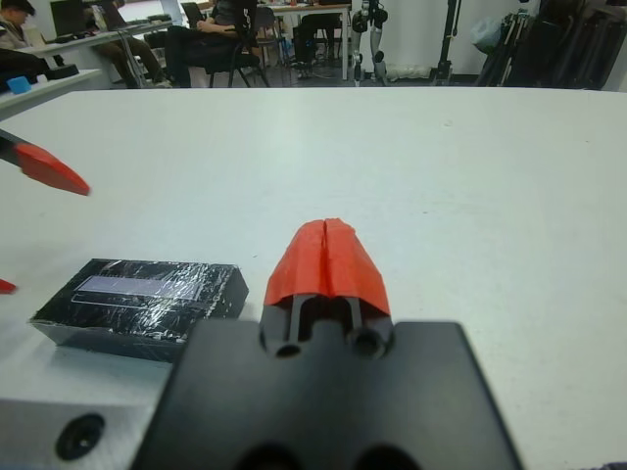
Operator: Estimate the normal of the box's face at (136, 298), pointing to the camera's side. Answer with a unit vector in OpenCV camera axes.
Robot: x=-0.10, y=-0.76, z=-0.65
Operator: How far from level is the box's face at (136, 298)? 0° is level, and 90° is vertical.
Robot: 3°.
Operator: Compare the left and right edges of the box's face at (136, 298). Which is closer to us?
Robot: The right edge.
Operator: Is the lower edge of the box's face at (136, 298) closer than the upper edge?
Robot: Yes.
